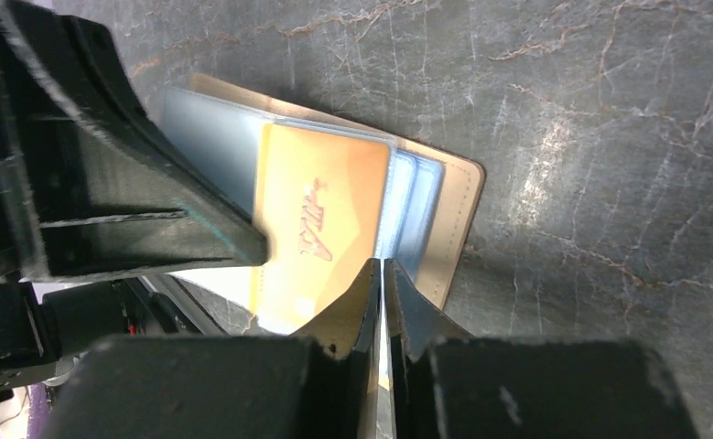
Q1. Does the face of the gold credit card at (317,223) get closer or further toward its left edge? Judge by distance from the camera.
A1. further

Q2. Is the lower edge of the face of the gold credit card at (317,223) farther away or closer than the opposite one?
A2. farther away

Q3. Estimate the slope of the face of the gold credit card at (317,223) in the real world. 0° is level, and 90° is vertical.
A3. 19°

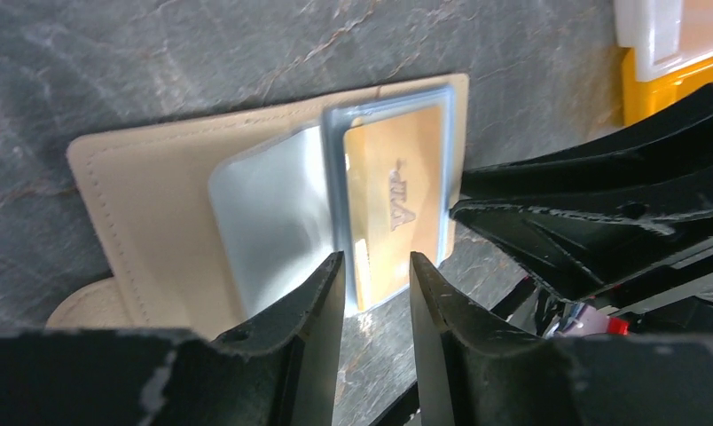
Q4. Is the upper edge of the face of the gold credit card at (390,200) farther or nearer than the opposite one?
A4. nearer

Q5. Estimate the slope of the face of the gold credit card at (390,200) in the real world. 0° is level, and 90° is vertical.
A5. 3°

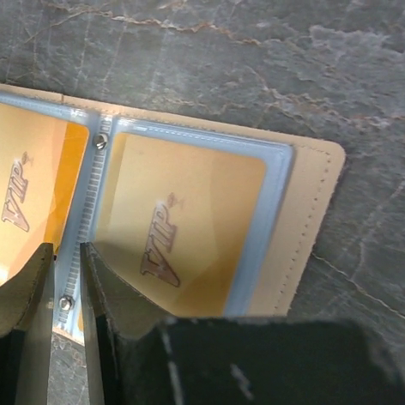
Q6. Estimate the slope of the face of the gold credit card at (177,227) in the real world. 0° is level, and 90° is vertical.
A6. 6°

